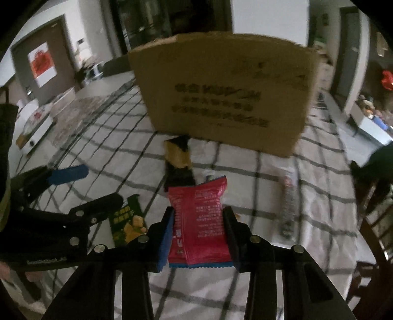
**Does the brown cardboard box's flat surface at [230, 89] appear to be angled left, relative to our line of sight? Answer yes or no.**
Yes

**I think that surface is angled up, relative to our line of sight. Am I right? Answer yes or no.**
No

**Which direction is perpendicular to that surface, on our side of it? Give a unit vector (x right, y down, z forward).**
x=-0.38, y=0.75, z=-0.54

